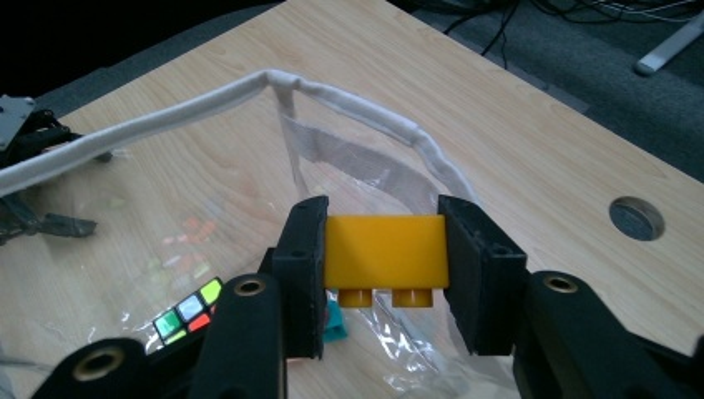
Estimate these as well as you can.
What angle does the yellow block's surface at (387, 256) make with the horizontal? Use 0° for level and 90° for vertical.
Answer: 14°
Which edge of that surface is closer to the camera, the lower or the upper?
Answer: The lower edge
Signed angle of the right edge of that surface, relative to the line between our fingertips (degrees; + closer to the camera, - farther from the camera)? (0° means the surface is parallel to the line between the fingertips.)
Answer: -1
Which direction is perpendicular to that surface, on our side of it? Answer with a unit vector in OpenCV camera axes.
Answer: [0.03, -0.29, -0.96]
